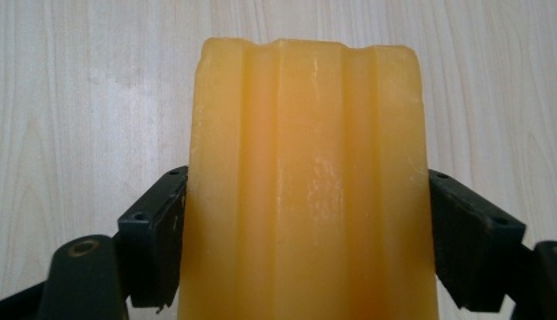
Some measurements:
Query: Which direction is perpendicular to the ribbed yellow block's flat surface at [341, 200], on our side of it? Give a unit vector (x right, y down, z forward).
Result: (0.09, -0.15, -0.98)
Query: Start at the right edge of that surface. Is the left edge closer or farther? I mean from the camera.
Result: Closer.
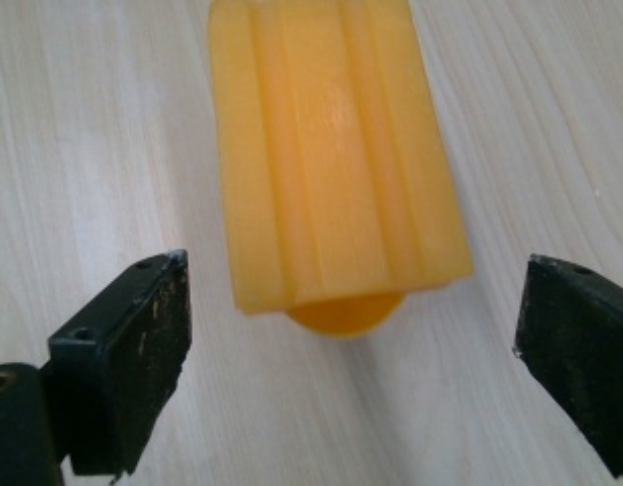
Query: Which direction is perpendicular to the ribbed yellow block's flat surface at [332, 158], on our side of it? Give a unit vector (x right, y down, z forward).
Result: (0.04, -0.26, -0.96)
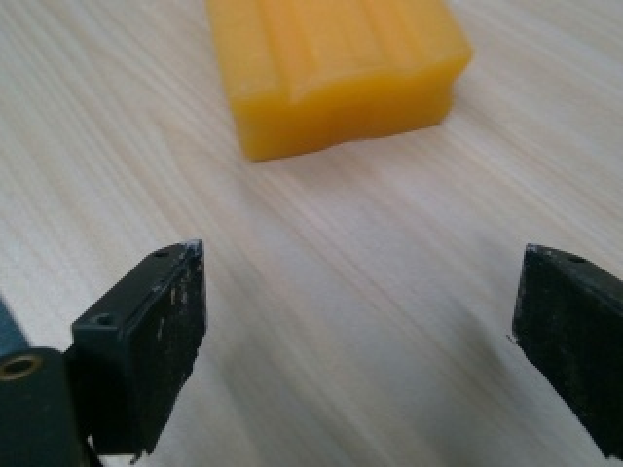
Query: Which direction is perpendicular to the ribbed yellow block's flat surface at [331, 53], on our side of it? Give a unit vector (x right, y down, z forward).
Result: (0.01, -0.39, -0.92)
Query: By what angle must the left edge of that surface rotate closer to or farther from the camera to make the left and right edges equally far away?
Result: Turn it 4° farther from the camera.
